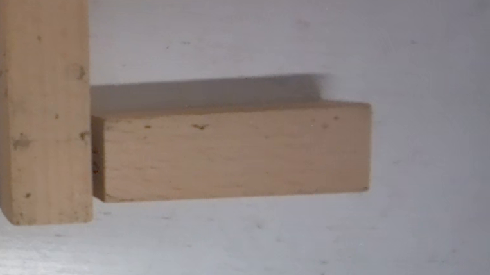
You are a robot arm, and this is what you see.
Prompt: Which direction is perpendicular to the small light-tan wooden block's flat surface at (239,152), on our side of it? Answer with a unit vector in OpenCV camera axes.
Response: x=0.60, y=0.11, z=-0.79

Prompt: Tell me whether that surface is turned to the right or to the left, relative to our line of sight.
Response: to the right

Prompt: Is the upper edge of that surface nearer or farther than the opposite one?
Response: nearer

